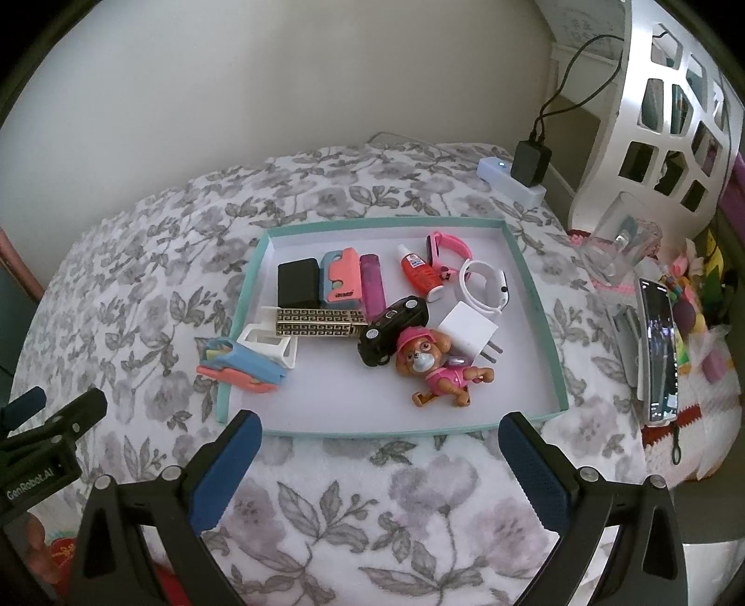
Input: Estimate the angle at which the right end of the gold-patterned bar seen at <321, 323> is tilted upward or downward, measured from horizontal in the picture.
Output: 3 deg downward
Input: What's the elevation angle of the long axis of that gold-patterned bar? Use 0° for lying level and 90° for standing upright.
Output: 18 deg
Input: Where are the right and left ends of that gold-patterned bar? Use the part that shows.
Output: <367, 325> and <275, 320>
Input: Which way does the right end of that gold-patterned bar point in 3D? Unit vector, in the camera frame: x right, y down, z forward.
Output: x=0.97, y=0.07, z=0.25
